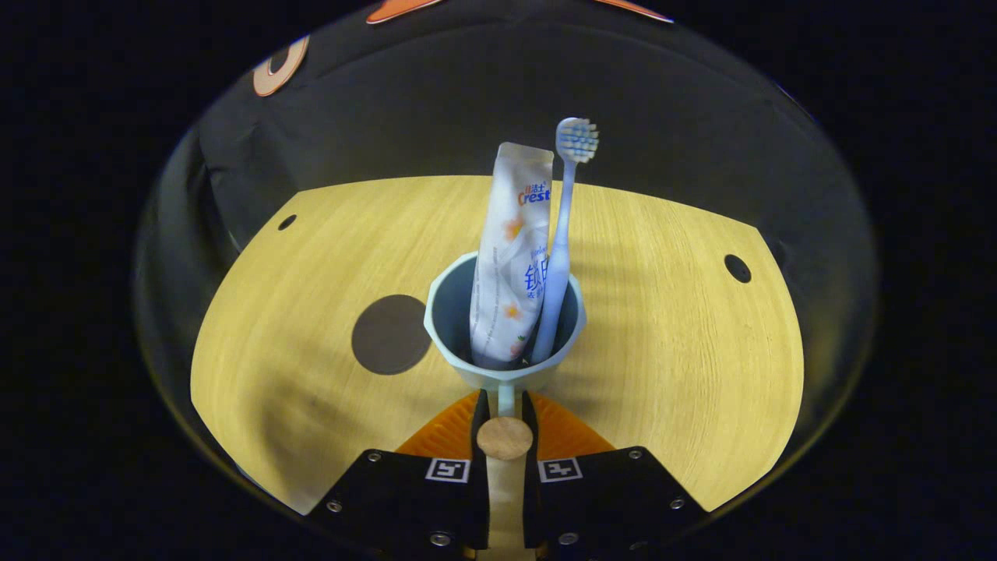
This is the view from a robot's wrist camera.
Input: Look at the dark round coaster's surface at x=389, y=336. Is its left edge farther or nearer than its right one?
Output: farther
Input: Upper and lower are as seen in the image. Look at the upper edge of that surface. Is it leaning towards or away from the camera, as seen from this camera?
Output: away from the camera
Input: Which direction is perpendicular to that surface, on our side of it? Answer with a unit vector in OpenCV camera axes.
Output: x=-0.10, y=-0.54, z=-0.84
